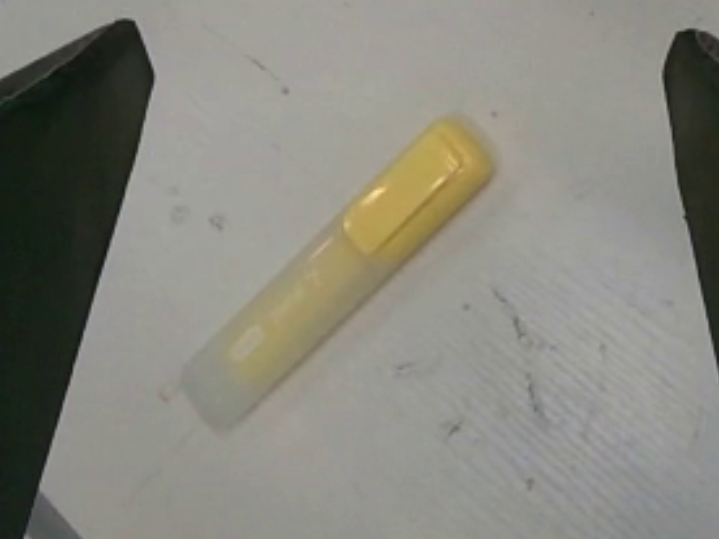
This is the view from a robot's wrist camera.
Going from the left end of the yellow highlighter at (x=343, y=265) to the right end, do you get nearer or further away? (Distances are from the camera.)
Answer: Nearer
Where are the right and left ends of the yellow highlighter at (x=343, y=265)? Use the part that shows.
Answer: (x=478, y=134) and (x=196, y=409)
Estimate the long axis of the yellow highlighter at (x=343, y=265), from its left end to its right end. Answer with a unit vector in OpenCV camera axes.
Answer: (0.67, -0.63, -0.40)
